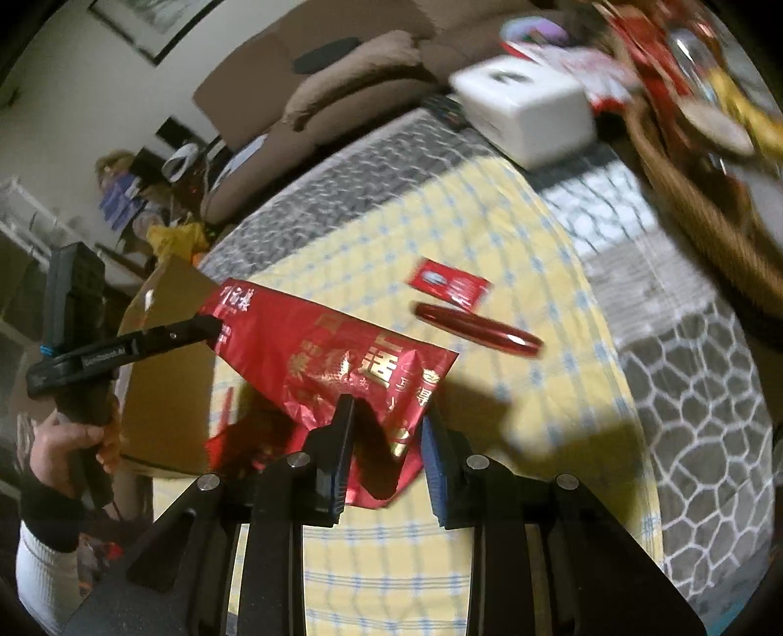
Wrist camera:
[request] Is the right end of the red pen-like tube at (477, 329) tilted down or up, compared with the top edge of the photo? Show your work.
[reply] Ends: right (542, 351); left (412, 307)
Result: down
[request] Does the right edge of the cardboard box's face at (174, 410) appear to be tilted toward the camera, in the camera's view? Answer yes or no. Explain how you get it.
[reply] Normal (right, down, forward): [0.89, -0.35, -0.29]
Result: no
